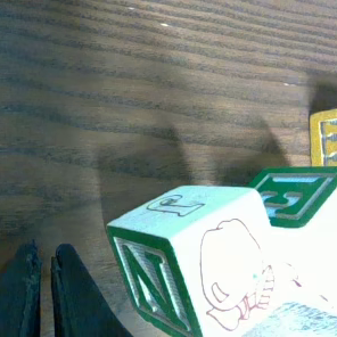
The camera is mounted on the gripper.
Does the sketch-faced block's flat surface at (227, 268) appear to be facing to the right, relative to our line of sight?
yes
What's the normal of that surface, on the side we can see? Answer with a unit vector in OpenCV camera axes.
[0.62, -0.02, -0.78]
